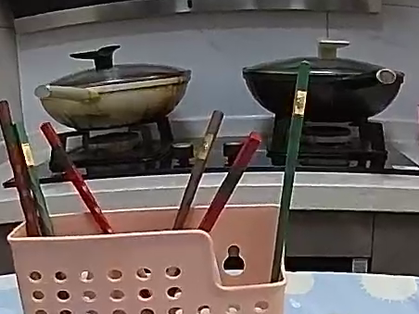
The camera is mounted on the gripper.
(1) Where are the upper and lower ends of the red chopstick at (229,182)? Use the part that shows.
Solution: (256,133) and (203,231)
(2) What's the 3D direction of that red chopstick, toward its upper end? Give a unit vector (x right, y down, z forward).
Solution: (0.39, -0.80, -0.47)
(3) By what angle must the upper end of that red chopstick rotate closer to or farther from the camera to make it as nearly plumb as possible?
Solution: Turn it 20° farther from the camera
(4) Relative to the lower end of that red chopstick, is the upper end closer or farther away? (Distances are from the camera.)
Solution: Closer
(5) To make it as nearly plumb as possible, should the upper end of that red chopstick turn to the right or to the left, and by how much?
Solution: Turn it 27° to the left
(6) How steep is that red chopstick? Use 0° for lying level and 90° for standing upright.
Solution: 58°
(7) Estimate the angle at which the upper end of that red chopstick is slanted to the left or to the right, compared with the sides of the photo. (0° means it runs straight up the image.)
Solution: 29° to the right
